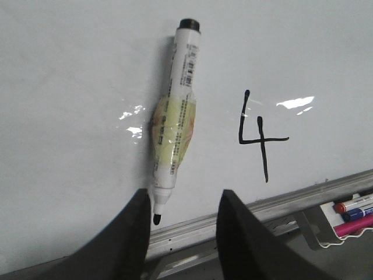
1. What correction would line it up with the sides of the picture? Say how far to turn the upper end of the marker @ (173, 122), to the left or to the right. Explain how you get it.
Ends: upper (191, 19); lower (156, 224)
Result: Turn it to the left by 10 deg
